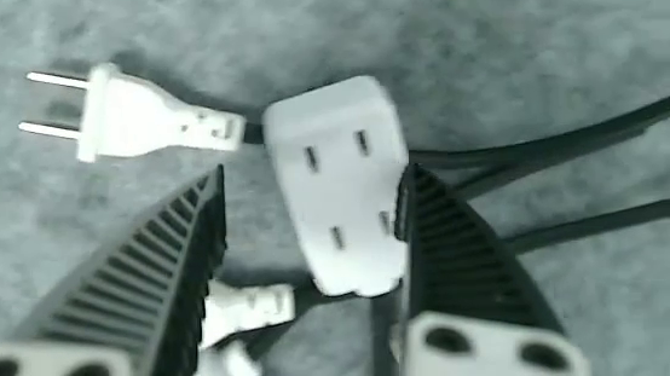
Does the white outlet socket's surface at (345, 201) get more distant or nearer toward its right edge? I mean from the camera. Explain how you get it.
Normal (right, down, forward): (0.12, 0.33, -0.94)
Result: More distant.

